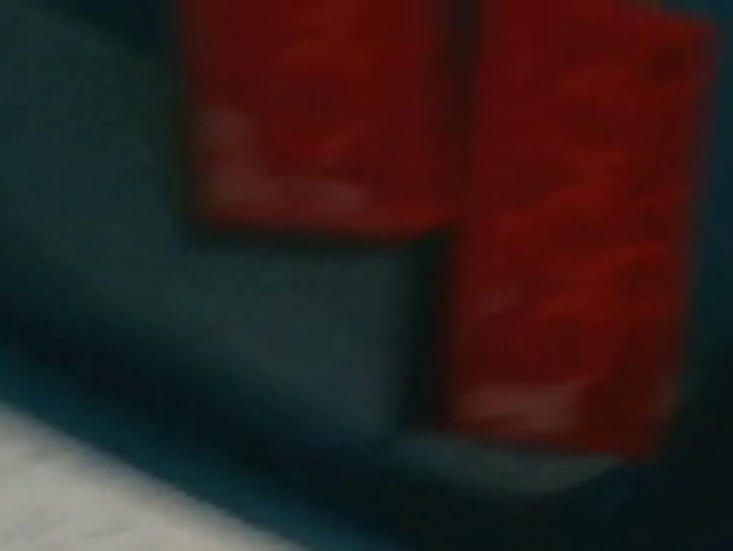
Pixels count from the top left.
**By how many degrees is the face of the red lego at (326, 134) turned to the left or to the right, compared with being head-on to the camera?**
10° to the right

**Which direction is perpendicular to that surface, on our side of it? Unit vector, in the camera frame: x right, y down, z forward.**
x=0.20, y=-0.05, z=-0.98

